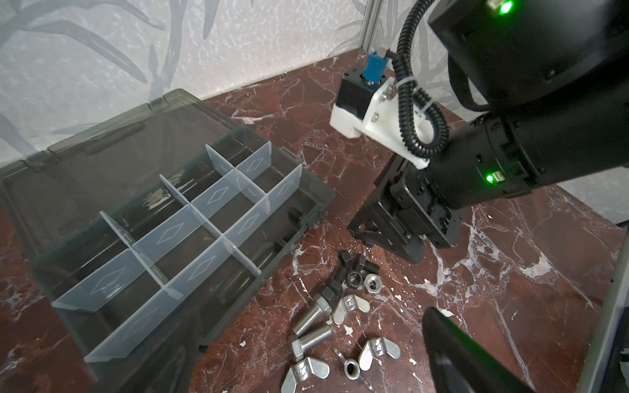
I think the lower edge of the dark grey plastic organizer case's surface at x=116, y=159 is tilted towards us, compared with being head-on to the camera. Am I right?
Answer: yes
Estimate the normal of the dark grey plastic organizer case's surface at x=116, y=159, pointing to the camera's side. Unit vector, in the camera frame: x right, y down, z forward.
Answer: (0.12, -0.55, -0.83)
